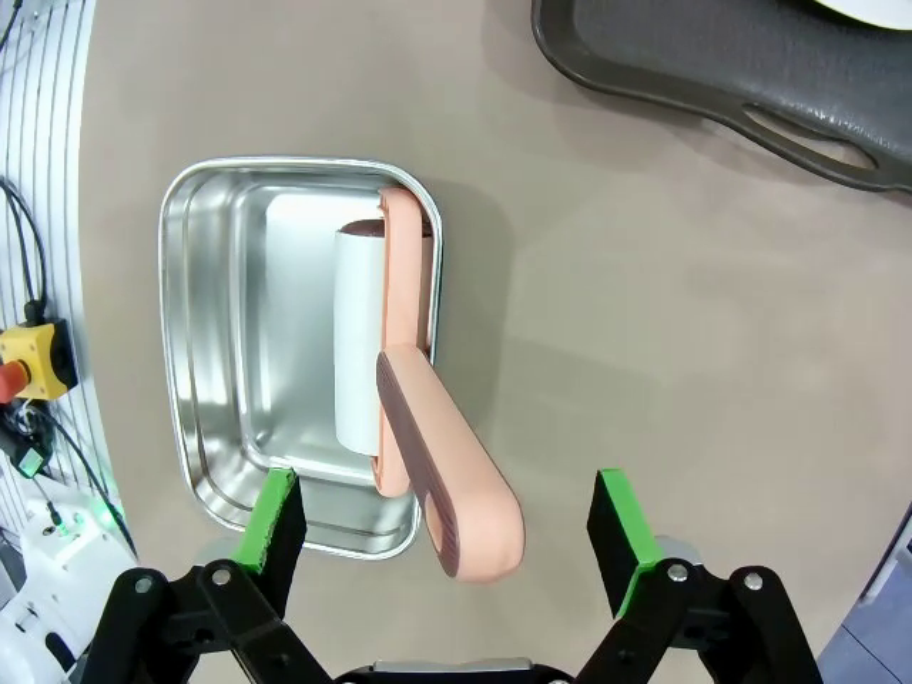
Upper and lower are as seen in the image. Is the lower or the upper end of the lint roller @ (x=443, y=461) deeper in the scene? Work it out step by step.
Ends: lower (x=499, y=577); upper (x=389, y=345)
Axis, upper to lower (right, down, forward): (0.30, 0.41, -0.86)
Result: the upper end

